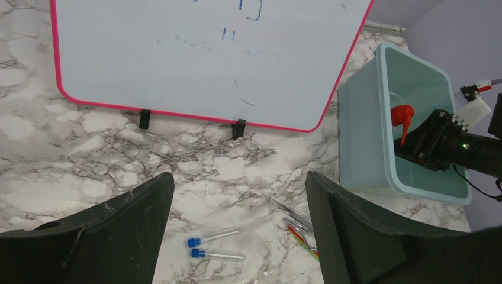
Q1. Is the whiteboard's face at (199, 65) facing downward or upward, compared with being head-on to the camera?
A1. downward

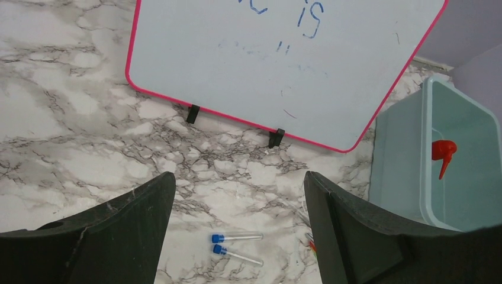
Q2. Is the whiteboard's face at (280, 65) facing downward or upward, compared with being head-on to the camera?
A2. downward

